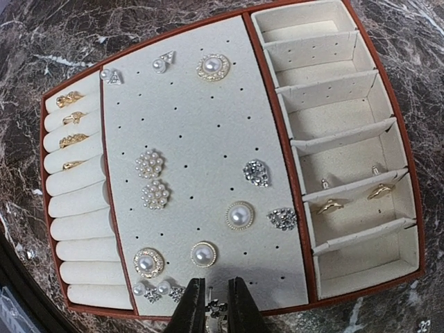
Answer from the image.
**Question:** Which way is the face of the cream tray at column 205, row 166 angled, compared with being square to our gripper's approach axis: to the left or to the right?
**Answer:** Left

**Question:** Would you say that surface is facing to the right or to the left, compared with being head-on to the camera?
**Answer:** Left

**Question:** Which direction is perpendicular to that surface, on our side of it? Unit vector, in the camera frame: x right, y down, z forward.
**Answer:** (-0.20, -0.09, -0.97)

